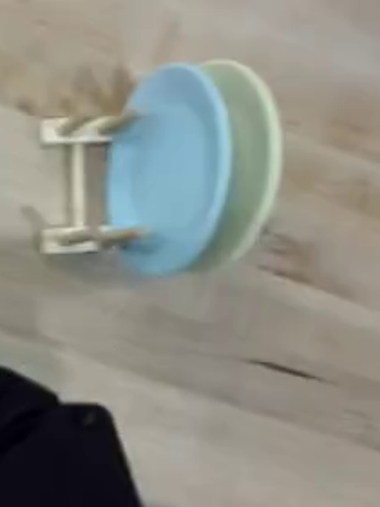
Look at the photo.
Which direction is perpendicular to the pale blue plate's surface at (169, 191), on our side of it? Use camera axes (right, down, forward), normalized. x=-0.82, y=-0.07, z=-0.57
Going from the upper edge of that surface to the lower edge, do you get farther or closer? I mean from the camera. closer
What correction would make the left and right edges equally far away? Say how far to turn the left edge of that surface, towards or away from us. turn it 57° towards us
